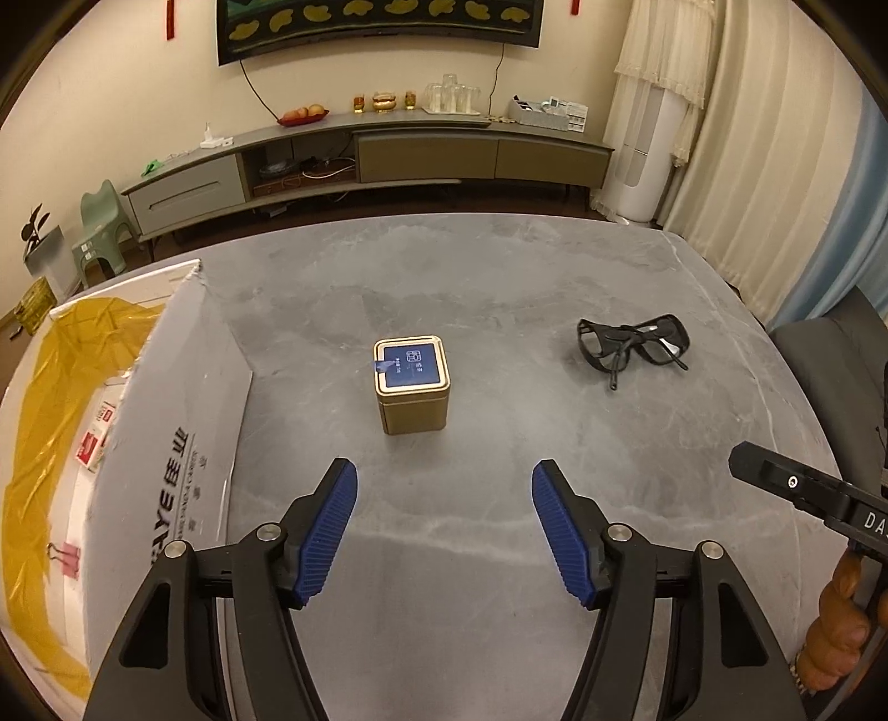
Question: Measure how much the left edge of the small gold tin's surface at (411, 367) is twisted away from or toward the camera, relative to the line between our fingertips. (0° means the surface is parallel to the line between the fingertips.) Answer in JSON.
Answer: {"direction": "toward", "degrees": 3}

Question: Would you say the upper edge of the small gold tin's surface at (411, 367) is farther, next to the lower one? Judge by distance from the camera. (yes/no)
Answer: Yes.

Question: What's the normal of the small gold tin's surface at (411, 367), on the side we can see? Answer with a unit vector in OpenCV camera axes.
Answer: x=0.06, y=-0.62, z=-0.78

